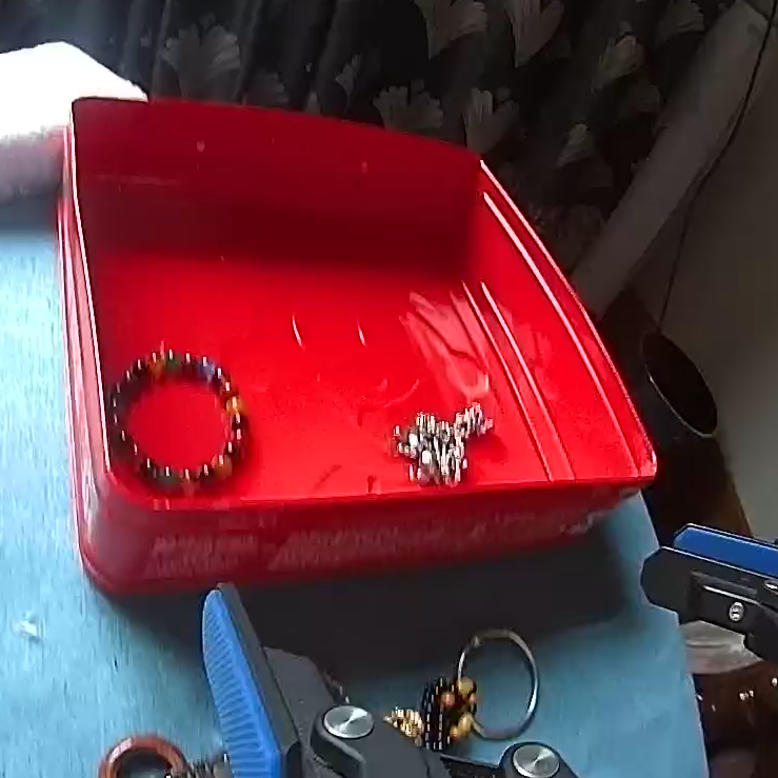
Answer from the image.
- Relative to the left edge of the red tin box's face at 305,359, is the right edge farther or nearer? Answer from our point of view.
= farther
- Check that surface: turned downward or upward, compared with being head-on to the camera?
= up
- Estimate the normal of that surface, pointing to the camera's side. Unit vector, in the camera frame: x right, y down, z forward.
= [0.45, -0.60, -0.66]
